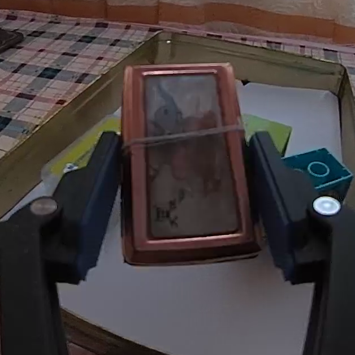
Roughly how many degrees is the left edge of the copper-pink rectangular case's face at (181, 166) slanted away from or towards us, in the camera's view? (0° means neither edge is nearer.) towards us by 2°
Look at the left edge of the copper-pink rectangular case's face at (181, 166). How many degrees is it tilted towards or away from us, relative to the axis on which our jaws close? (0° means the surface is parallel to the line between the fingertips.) towards us by 2°
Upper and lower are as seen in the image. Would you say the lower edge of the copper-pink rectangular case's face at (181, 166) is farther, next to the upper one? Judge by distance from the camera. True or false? false
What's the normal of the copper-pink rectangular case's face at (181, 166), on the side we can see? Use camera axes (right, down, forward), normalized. (0.03, -0.32, -0.95)
